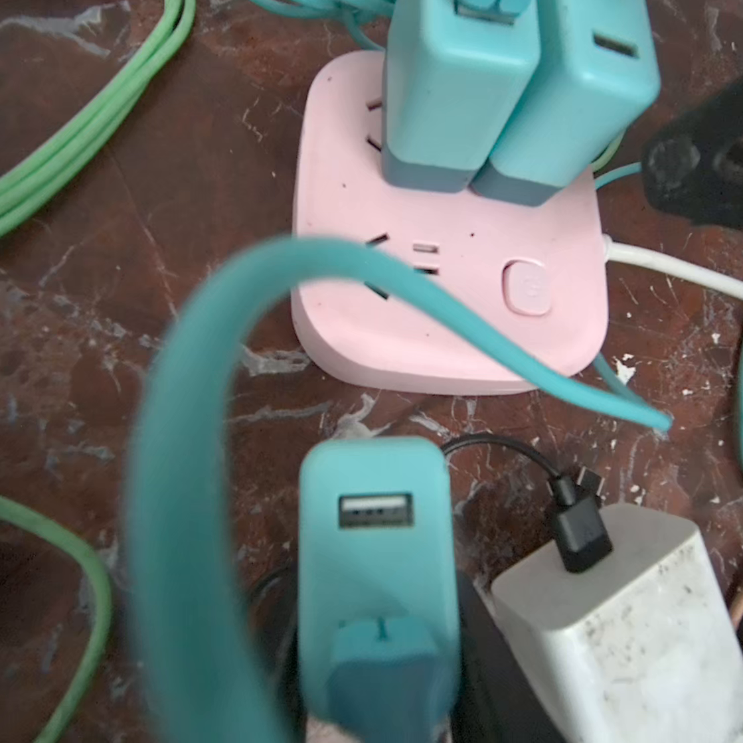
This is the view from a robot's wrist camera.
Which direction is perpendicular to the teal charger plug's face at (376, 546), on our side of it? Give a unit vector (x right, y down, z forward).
[0.01, -0.19, -0.98]
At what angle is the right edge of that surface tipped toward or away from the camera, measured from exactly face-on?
1° away from the camera
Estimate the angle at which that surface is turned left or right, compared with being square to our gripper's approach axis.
1° right
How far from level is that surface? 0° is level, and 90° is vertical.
13°
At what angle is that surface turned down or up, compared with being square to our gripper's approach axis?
41° up
